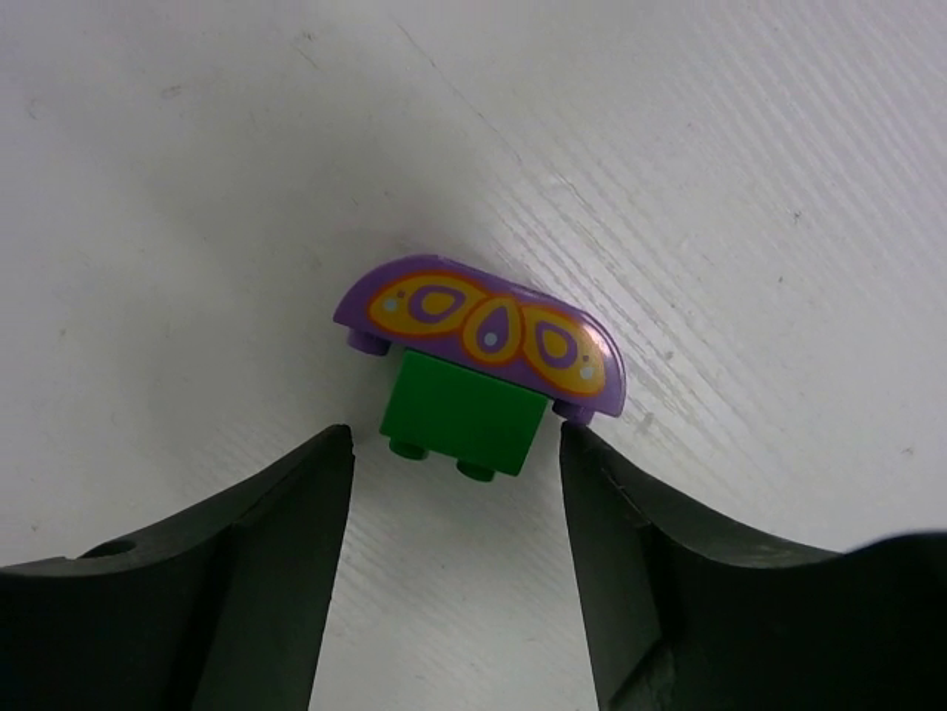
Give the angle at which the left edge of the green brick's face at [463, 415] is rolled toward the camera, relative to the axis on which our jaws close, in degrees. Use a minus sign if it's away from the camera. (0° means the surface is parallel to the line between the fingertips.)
-2

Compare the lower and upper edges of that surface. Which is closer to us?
Upper

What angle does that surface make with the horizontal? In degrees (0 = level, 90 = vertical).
6°

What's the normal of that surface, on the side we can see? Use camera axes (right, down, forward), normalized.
[-0.04, 0.23, -0.97]

